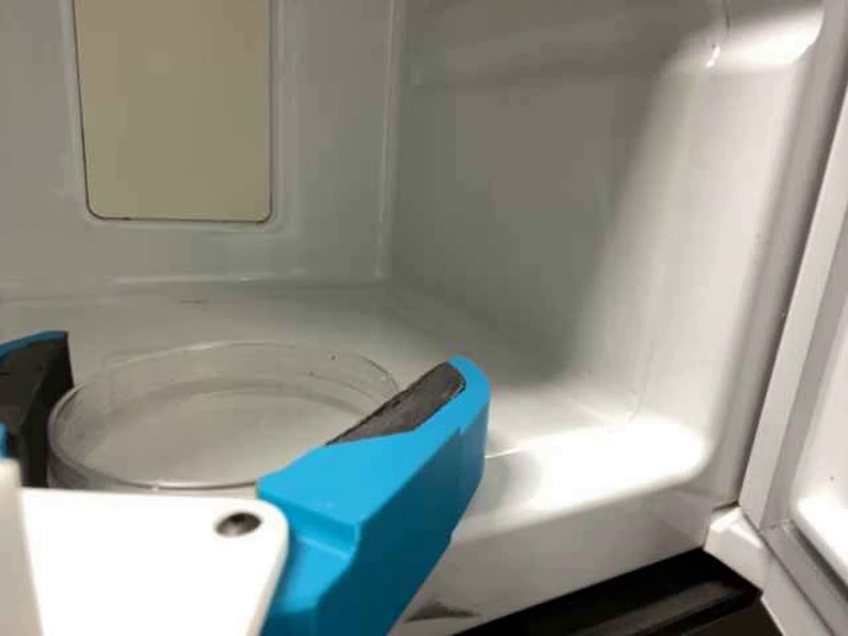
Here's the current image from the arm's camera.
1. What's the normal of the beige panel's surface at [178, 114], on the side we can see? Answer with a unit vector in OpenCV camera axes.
(0.40, 0.35, -0.85)
